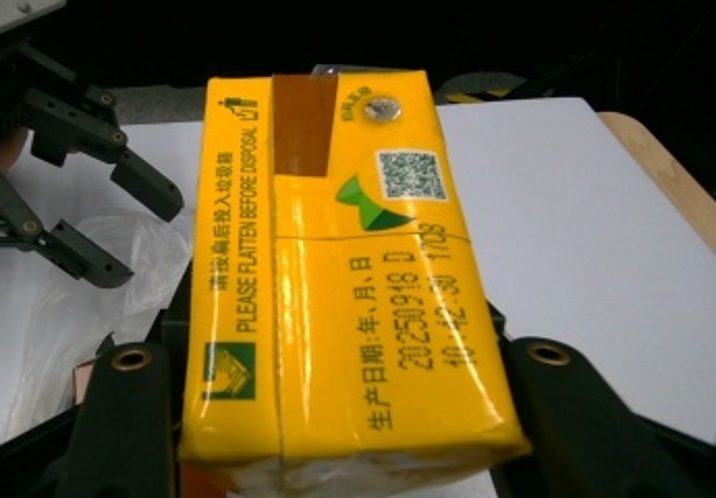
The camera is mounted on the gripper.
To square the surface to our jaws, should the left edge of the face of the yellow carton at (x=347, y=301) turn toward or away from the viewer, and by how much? turn it 4° toward the viewer
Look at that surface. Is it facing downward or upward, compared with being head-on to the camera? up
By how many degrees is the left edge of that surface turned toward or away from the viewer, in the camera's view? 5° toward
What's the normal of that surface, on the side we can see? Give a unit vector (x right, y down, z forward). (0.10, -0.48, -0.87)
